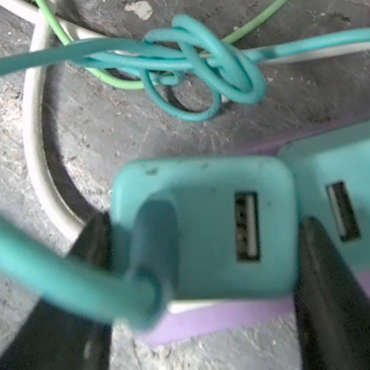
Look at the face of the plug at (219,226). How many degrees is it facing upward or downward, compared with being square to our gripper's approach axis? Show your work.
Normal (right, down, forward): x=-0.01, y=0.12, z=-0.99
Fingers: x=0.03, y=-0.76, z=0.65
Result: 43° upward
